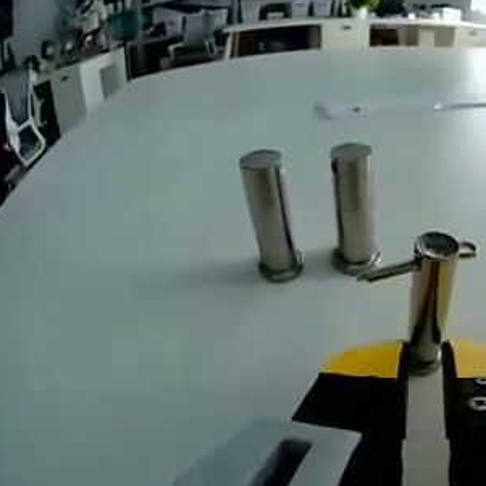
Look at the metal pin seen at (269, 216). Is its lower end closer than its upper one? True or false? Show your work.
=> Ends: lower (283, 281); upper (259, 150)
Axis, upper to lower (right, down, forward): (0.20, 0.79, 0.58)
Result: false
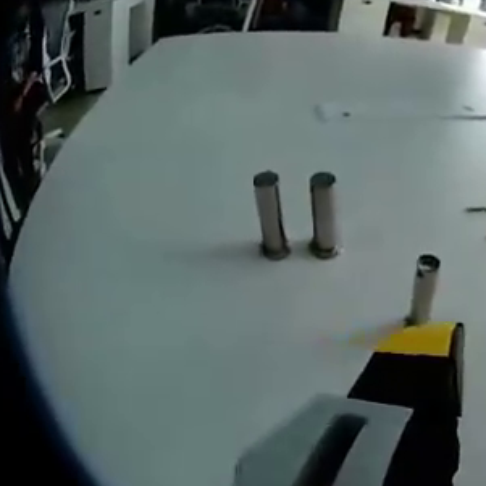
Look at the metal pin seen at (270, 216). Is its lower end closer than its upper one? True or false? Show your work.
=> Ends: lower (277, 259); upper (264, 171)
Axis, upper to lower (right, down, forward): (0.18, 0.74, 0.65)
Result: false
